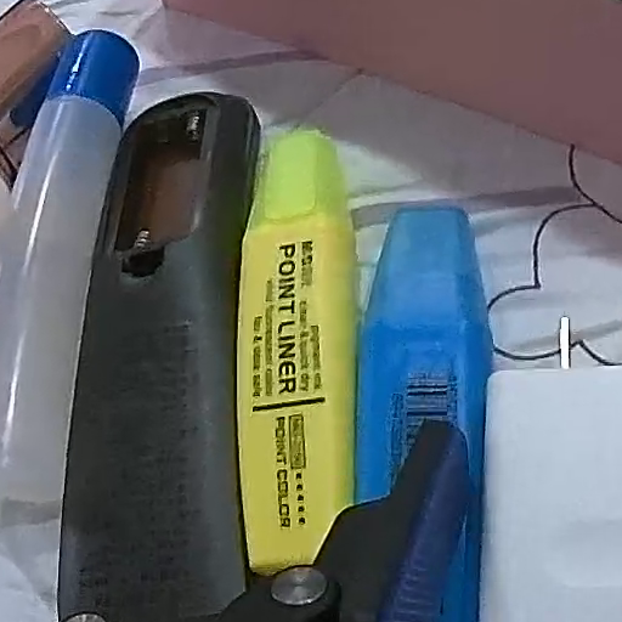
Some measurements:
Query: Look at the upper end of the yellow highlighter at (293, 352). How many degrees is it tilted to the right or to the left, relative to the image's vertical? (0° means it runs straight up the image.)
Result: 2° right.
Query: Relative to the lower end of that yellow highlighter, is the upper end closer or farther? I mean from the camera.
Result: Farther.
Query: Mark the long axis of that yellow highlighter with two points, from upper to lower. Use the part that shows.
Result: (311, 130) and (293, 574)
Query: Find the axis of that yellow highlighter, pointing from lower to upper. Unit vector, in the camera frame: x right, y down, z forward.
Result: [0.04, -0.87, 0.50]
